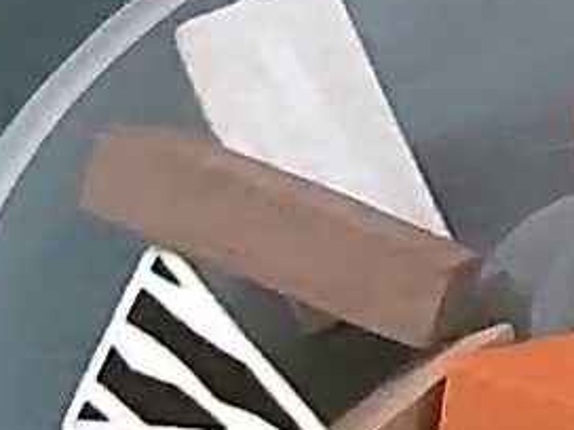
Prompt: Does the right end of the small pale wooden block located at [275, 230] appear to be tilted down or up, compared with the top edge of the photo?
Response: down

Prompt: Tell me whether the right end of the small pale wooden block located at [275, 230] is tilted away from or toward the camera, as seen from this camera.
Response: toward the camera

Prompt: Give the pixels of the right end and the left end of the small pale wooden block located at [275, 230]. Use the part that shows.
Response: [459, 307] and [92, 151]

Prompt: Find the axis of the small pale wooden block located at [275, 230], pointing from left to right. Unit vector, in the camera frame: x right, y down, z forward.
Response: (0.85, 0.35, -0.38)

